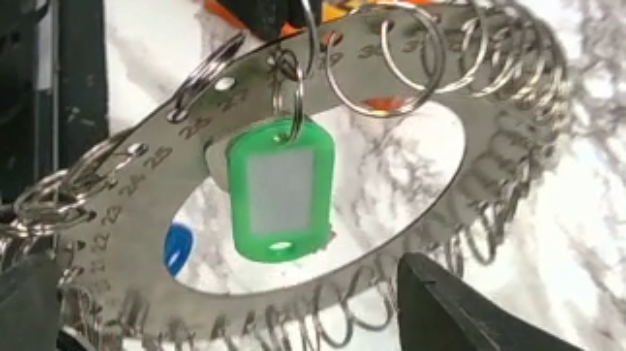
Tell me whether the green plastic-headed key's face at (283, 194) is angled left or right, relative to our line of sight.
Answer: right
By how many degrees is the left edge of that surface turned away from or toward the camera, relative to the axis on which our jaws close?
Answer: 6° toward the camera
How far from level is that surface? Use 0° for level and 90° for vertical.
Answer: 83°
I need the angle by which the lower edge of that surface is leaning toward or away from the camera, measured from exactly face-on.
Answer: 50° away from the camera
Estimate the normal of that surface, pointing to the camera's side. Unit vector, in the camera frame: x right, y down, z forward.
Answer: x=0.16, y=0.75, z=-0.64
